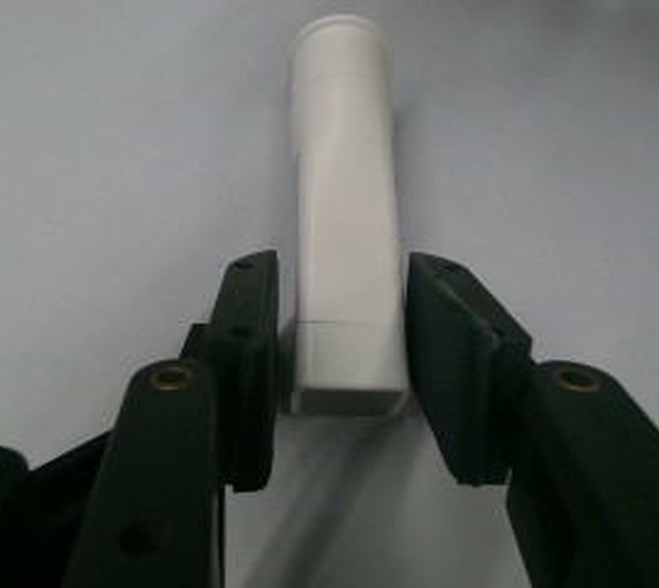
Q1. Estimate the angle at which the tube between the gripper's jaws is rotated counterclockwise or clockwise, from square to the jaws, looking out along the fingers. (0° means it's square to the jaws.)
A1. 1 degree CCW

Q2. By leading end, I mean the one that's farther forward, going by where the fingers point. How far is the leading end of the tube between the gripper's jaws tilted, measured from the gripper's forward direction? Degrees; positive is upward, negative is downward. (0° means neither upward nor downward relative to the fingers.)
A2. 51

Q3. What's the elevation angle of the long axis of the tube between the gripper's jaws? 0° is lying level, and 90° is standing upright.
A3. 8 degrees

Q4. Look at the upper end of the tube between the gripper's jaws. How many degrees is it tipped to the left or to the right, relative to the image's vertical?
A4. 3 degrees left

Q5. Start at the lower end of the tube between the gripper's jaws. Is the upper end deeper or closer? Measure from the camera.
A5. deeper

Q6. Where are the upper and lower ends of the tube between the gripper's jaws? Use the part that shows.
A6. <334, 15> and <355, 413>

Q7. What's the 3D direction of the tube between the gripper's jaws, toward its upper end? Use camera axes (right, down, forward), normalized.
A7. x=-0.04, y=-0.93, z=0.37

